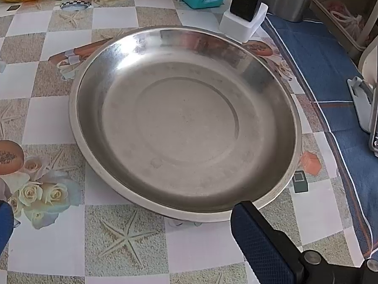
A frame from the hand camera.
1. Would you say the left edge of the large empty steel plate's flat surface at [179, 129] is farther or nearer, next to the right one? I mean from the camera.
Nearer
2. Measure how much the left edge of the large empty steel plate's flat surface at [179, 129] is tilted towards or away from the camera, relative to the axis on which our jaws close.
Away by 1 degree
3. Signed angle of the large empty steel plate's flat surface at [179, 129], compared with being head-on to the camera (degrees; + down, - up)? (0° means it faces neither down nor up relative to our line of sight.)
-33
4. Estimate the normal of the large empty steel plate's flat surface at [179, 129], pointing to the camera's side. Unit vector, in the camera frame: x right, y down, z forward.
[0.20, -0.50, -0.84]
